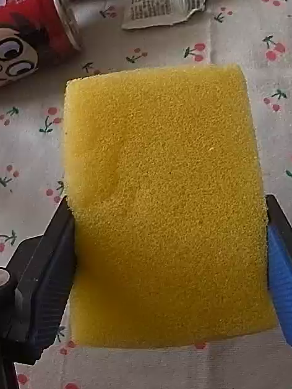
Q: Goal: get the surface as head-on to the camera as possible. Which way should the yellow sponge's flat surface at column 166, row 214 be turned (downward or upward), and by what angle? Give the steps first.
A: Normal (right, down, forward): [-0.11, -0.11, -0.99]
Result: turn it 3° downward
